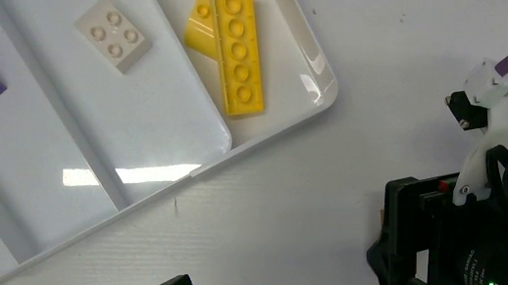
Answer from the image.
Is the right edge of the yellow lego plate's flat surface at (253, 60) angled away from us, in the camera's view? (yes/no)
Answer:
yes
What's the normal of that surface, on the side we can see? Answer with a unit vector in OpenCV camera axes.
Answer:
x=0.21, y=0.13, z=-0.97
